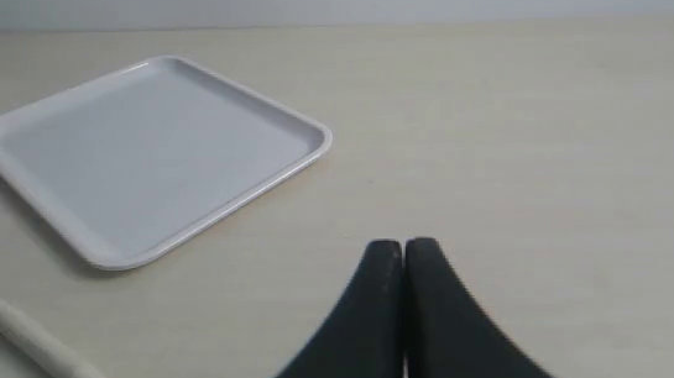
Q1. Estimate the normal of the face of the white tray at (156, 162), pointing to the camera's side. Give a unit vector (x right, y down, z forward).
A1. [-0.07, -0.78, -0.62]

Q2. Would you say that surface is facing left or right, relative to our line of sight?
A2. Left

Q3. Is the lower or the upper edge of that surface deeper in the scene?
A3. Upper

